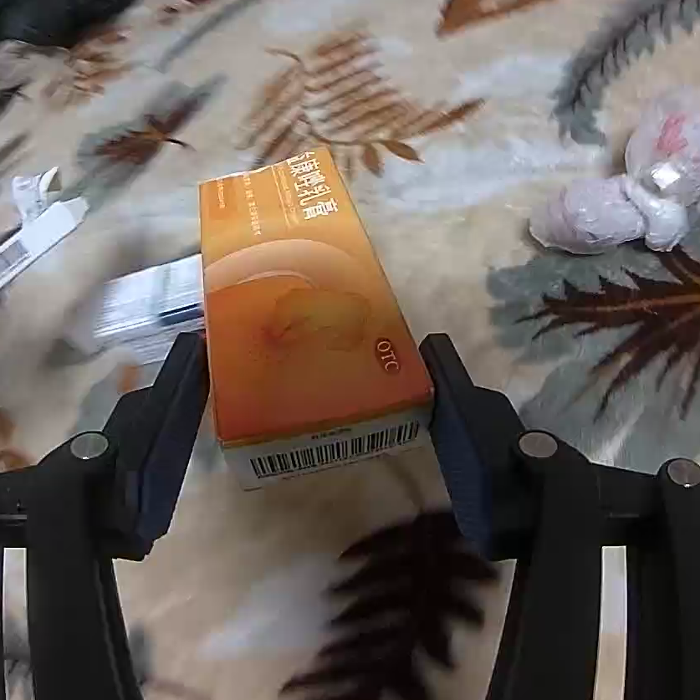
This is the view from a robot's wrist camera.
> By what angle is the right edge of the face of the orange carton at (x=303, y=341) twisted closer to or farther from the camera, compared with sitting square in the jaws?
Closer to the camera by 5 degrees.
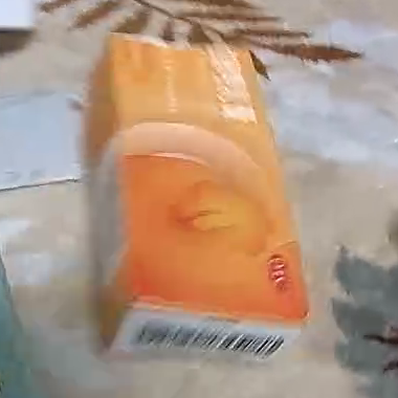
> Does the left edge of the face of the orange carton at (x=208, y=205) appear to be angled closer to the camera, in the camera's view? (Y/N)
Y
